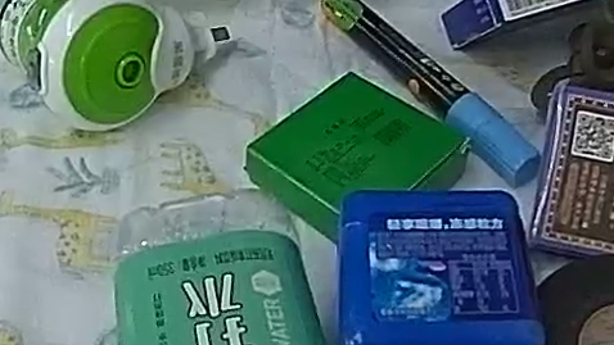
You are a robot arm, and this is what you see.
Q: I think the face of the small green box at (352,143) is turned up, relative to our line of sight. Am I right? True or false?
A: true
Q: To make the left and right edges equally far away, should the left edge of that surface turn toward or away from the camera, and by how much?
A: 0°
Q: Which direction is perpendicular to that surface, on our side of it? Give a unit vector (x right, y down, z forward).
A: (-0.04, -0.66, -0.75)
